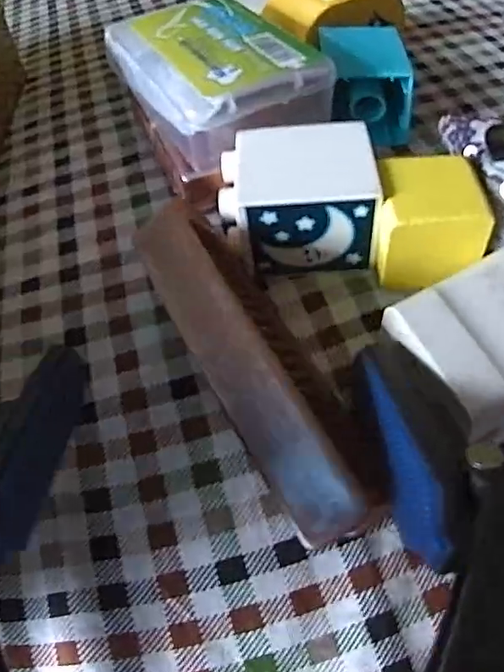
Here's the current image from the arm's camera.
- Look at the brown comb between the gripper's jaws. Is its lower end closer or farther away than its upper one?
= Closer.
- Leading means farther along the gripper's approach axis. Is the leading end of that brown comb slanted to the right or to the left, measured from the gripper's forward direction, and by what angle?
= 29° left.
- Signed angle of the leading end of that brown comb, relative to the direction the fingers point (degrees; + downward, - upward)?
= -27
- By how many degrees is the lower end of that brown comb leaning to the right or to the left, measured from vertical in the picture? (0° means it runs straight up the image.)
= 33° right.
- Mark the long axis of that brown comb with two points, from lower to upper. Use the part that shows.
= [364, 527] and [158, 208]
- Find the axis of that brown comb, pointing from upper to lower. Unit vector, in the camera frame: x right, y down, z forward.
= [0.48, 0.74, -0.47]
